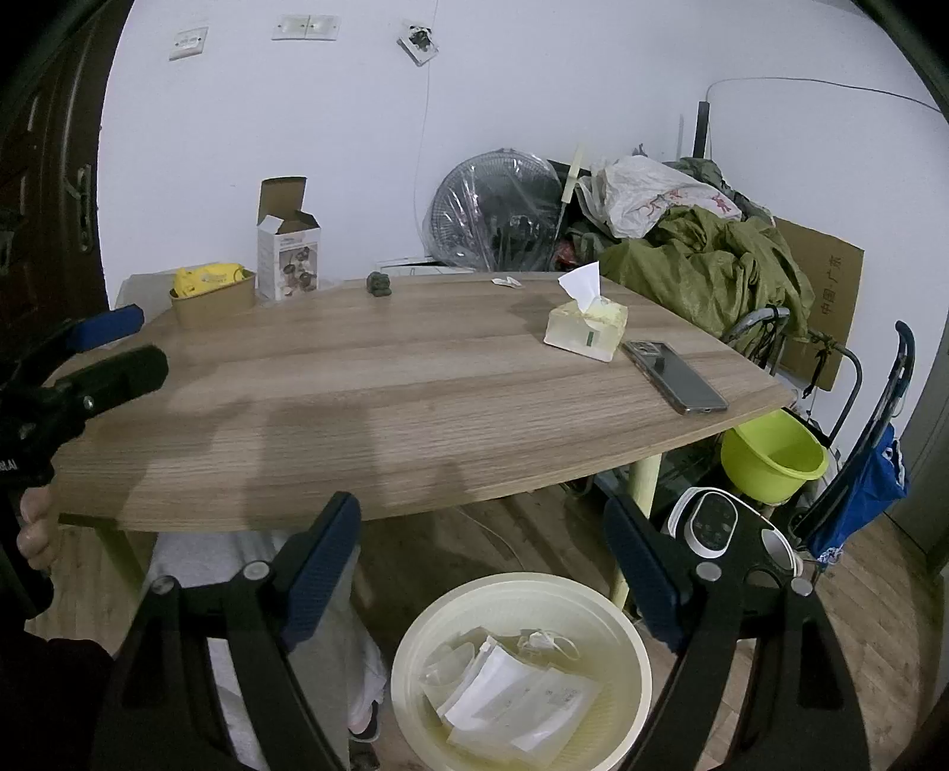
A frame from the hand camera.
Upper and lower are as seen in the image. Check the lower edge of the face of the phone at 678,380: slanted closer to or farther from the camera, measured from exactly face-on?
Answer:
closer to the camera
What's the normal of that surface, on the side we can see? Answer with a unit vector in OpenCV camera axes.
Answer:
[0.05, -0.84, -0.54]
